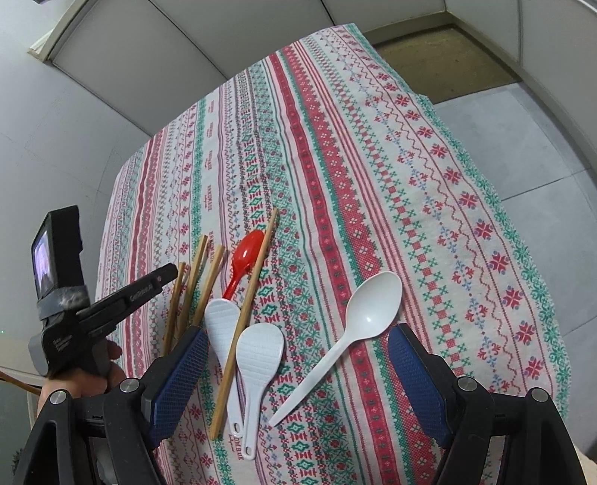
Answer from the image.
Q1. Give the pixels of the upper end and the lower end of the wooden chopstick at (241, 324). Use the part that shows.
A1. (276, 208) and (211, 439)

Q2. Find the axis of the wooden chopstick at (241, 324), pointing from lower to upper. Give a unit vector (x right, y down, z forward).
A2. x=0.26, y=-0.93, z=0.25

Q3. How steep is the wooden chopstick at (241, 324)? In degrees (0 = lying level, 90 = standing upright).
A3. 1°

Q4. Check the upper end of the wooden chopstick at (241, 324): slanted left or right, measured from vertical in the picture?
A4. right

